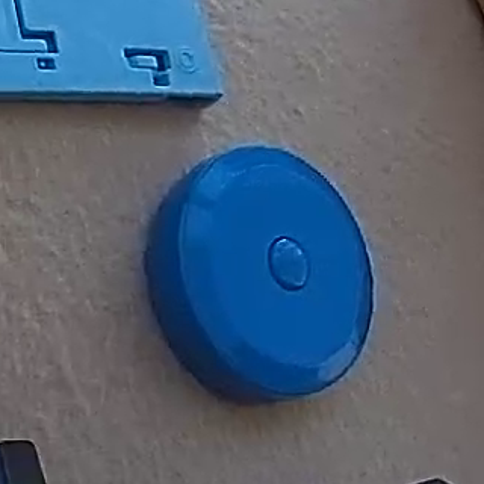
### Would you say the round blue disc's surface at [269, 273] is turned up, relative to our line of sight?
Yes

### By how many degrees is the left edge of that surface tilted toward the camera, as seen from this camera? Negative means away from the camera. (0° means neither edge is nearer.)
39

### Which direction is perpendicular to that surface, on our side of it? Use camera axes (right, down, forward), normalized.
x=0.59, y=-0.28, z=-0.76

